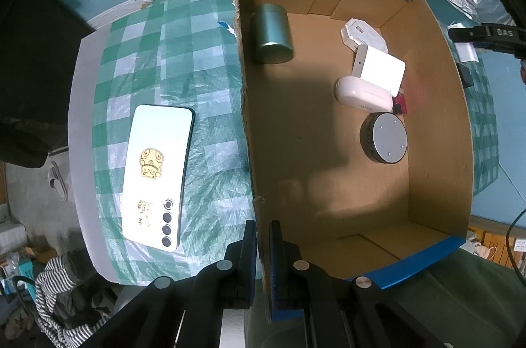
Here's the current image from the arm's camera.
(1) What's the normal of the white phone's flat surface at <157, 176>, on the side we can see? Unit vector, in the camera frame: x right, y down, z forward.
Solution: (0.09, 0.05, -0.99)
